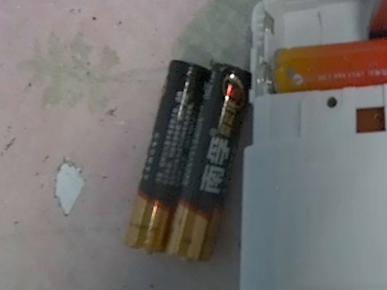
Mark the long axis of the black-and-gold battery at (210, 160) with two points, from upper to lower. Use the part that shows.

(234, 66) and (186, 259)

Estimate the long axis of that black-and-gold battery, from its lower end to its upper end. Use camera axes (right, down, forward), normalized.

x=0.24, y=-0.97, z=0.05

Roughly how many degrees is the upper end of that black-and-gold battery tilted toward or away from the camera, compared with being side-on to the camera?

2° away from the camera

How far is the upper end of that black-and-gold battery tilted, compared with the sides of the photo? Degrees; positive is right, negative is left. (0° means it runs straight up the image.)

14

